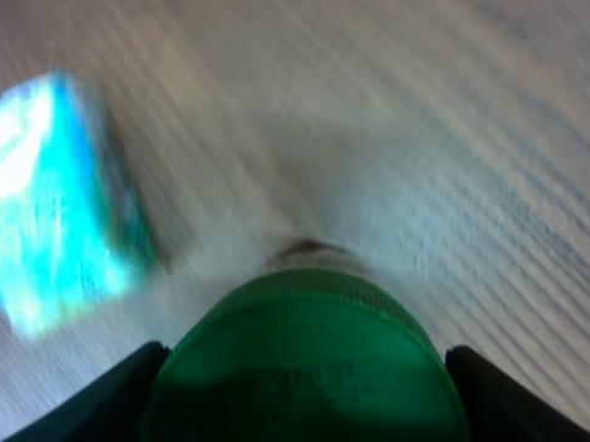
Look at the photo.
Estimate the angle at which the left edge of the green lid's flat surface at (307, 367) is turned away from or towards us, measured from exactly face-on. away by 1 deg
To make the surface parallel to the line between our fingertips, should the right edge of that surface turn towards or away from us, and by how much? 0 deg
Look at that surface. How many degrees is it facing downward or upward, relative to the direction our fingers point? up by 27 deg
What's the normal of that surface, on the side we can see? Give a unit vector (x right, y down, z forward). [-0.05, -0.05, -1.00]
